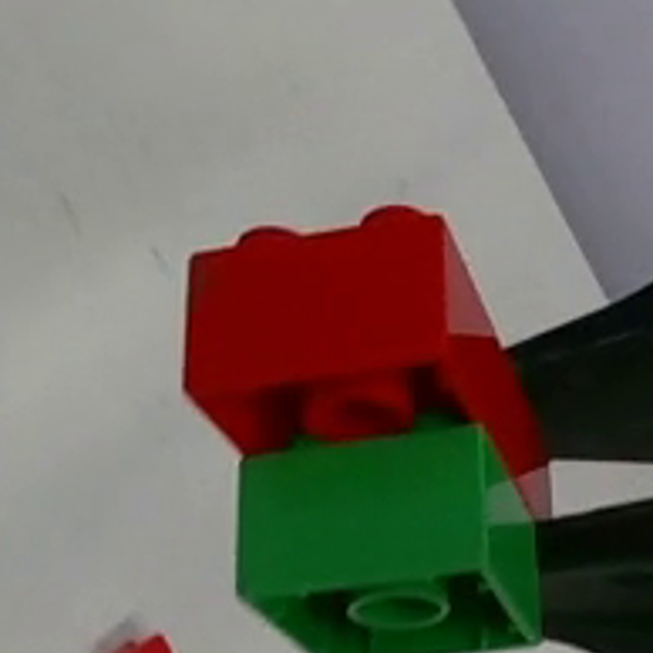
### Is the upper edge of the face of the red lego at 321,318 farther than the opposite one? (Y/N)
Y

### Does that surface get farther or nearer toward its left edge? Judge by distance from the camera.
farther

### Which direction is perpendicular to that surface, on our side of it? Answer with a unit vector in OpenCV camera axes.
x=-0.32, y=-0.47, z=-0.82

